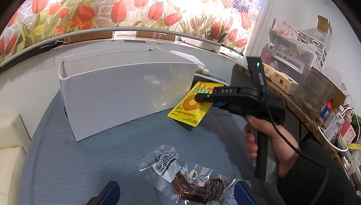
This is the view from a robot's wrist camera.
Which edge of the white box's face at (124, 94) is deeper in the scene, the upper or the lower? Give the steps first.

Normal (right, down, forward): [0.67, 0.50, -0.55]
Result: Lower

